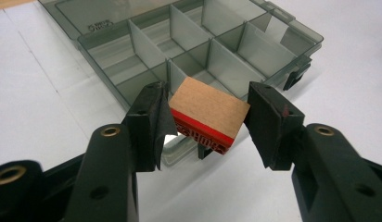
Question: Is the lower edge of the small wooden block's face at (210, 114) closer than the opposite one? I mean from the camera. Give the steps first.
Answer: Normal (right, down, forward): (0.04, -0.43, -0.90)
Result: Yep.

